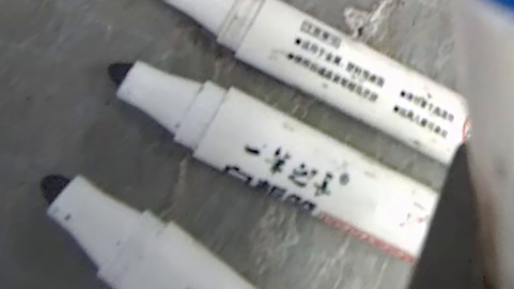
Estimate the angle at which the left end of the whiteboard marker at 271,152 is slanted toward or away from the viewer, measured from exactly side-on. 4° toward
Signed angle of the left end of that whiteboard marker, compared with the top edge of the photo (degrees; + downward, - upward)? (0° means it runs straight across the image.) -28
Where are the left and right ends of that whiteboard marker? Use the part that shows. 110,66 and 426,235
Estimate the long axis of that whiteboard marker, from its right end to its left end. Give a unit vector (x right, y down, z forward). [-0.88, -0.47, -0.04]
